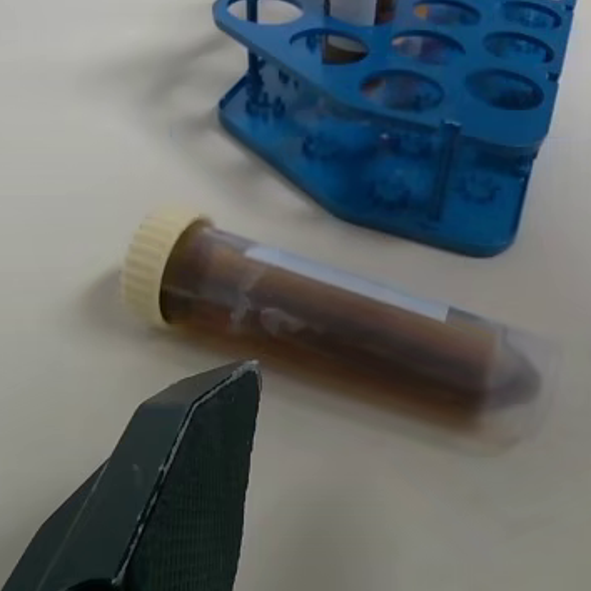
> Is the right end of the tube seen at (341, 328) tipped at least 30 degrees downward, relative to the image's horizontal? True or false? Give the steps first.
Ends: right (547, 400); left (128, 254)
Result: False
